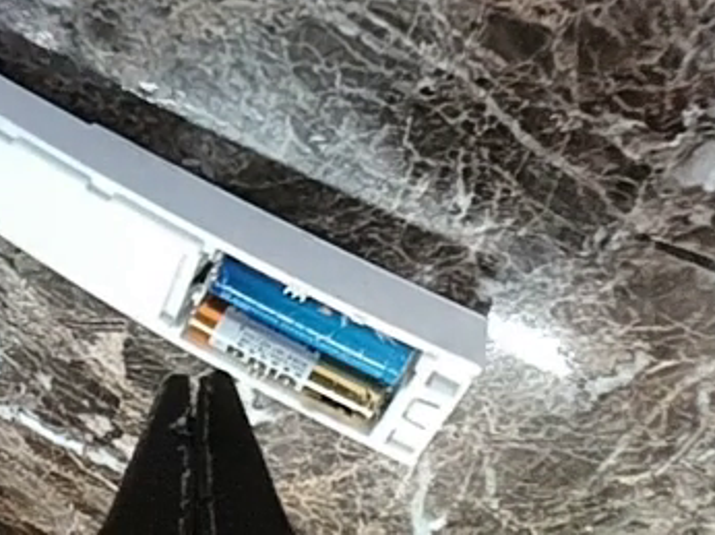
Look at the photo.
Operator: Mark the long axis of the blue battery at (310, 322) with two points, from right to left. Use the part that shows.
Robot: (406, 371) and (215, 272)
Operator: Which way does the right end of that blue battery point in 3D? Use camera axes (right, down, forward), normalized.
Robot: (0.89, 0.46, -0.01)
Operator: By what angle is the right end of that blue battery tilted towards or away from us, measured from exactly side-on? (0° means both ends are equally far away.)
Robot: Towards by 2°
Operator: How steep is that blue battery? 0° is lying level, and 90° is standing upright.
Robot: 0°
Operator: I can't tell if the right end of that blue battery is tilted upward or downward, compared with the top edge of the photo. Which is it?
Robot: Down
